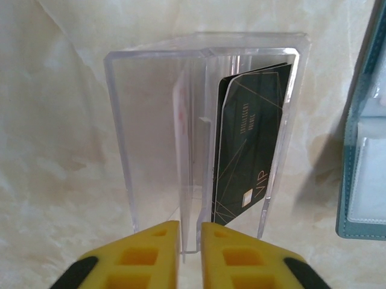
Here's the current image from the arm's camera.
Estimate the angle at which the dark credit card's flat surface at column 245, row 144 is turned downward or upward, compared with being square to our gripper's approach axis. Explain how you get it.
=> Normal (right, down, forward): [0.61, 0.39, -0.69]
Fingers: [-0.01, -0.43, 0.90]
Result: 4 degrees down
